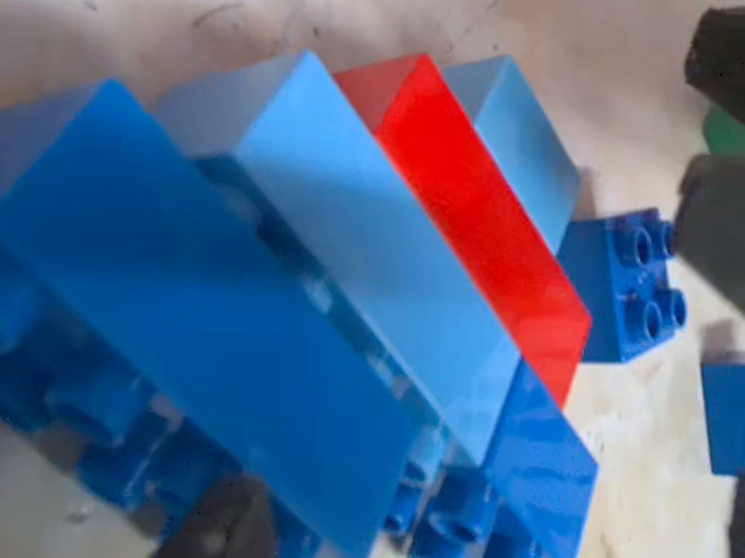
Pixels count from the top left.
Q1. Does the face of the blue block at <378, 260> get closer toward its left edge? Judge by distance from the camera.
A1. Yes

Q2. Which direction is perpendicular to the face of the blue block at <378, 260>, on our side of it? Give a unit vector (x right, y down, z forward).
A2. [0.71, 0.00, -0.70]

